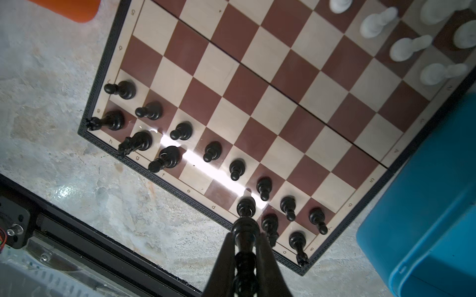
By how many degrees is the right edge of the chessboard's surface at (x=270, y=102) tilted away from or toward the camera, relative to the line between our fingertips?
5 degrees toward

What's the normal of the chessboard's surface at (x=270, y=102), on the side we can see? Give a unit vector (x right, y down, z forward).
[-0.11, 0.25, -0.96]

